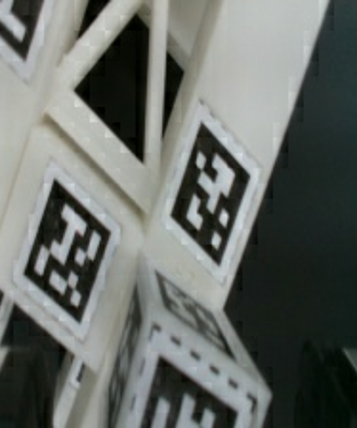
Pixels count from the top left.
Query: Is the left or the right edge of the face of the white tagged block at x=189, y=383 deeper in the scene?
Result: The right edge
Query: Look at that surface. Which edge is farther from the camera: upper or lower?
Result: The lower edge
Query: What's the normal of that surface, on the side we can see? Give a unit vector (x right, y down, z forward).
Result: (0.20, 0.12, -0.97)
